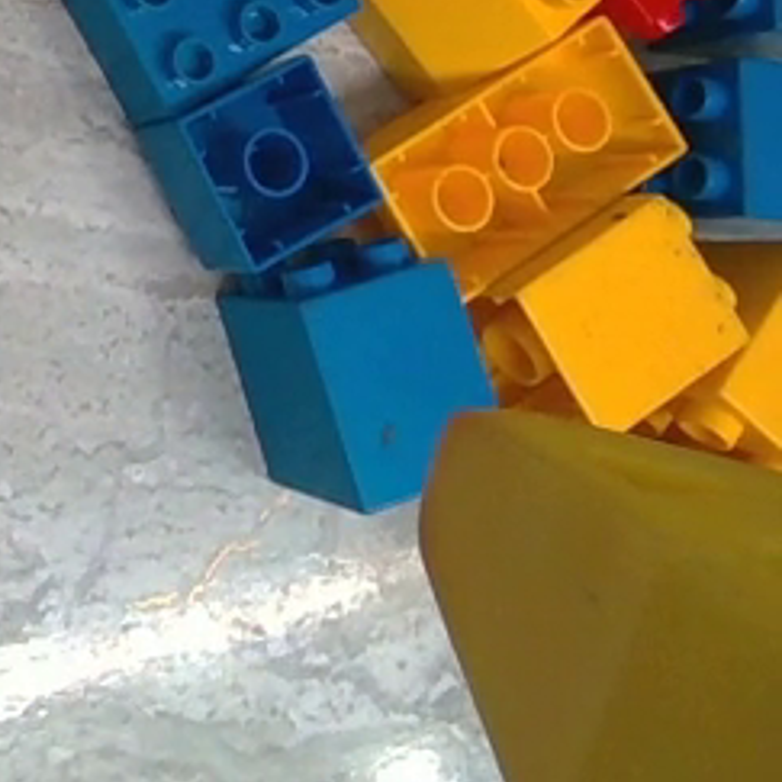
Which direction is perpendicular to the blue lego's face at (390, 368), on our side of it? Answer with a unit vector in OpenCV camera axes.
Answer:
x=0.53, y=0.10, z=-0.84
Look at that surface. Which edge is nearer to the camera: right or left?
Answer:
The left edge
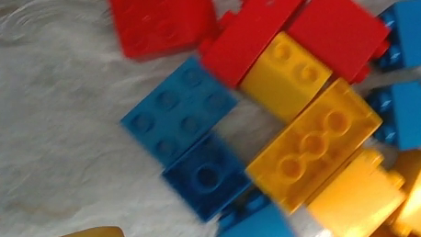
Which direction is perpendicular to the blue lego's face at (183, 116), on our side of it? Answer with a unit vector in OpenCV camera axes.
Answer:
x=-0.13, y=0.05, z=-0.99
